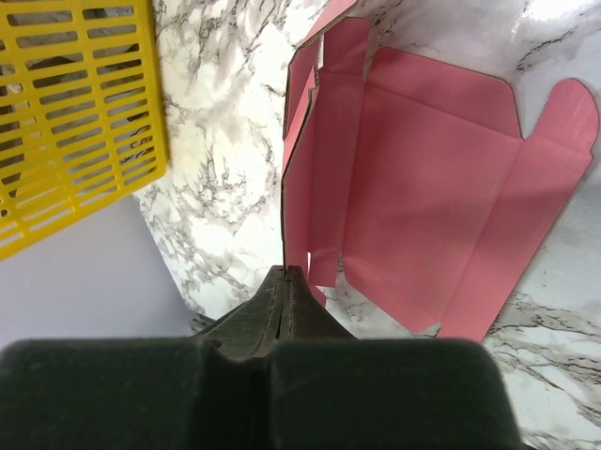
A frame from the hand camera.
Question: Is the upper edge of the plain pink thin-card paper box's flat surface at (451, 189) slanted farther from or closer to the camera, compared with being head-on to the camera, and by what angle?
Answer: 23 degrees closer

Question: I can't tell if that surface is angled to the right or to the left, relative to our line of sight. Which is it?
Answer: left

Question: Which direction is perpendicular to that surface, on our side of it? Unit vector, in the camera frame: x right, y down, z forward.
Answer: [-0.73, 0.41, -0.55]

